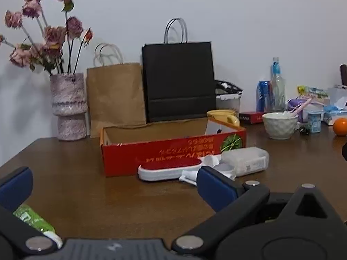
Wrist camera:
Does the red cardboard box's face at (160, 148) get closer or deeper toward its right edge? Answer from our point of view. Deeper
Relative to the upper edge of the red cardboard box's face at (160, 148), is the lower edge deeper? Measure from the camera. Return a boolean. True
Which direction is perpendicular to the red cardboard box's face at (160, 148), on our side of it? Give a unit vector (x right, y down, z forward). x=0.27, y=0.20, z=-0.94
